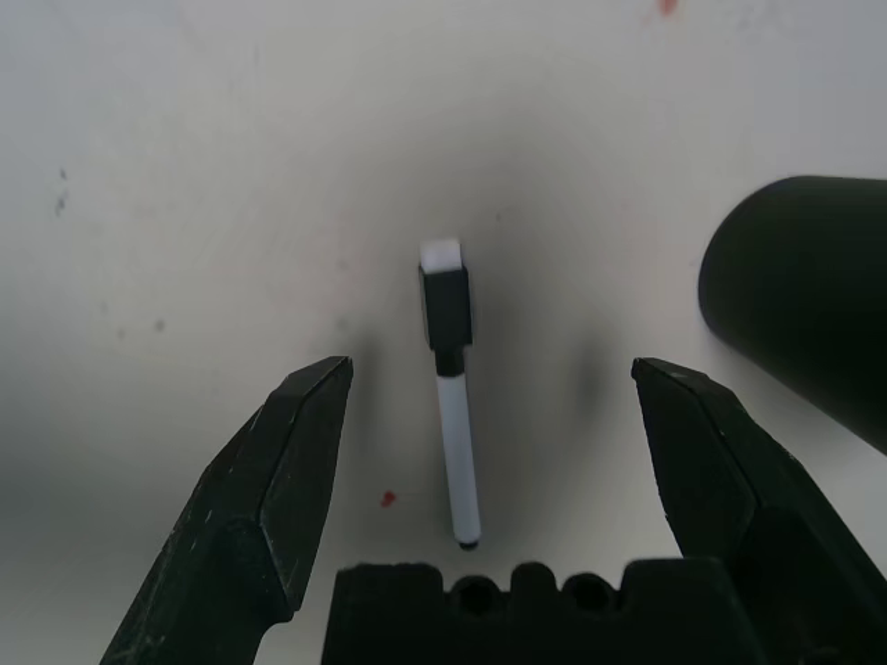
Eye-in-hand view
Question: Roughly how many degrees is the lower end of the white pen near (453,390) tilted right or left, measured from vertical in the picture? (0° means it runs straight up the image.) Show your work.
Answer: Ends: lower (467,549); upper (440,240)
Result: right by 5°

